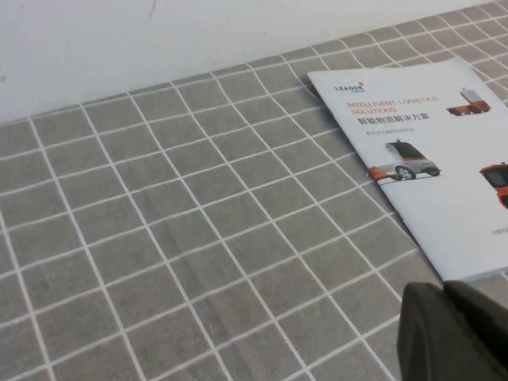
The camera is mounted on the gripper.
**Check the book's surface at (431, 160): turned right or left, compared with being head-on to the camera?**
Right

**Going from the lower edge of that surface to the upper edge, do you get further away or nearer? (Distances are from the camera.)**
Further away

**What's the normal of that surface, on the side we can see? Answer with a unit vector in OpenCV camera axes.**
[0.13, -0.69, -0.71]

